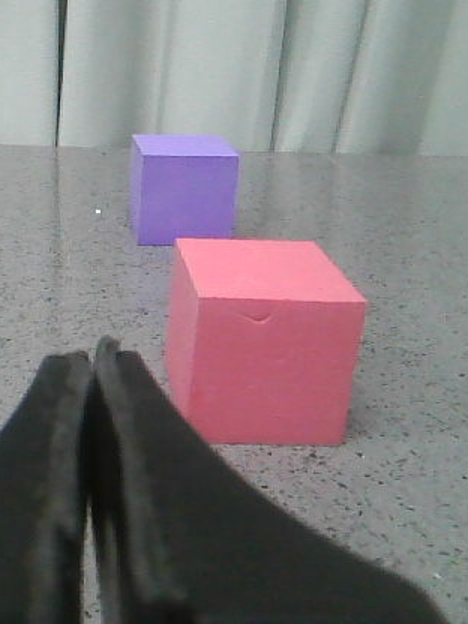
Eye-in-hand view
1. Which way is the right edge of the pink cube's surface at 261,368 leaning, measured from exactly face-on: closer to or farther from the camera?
Farther.
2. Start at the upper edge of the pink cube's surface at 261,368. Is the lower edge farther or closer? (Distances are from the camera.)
Farther.
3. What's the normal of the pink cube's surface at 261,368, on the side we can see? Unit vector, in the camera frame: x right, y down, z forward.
x=0.14, y=0.47, z=-0.87
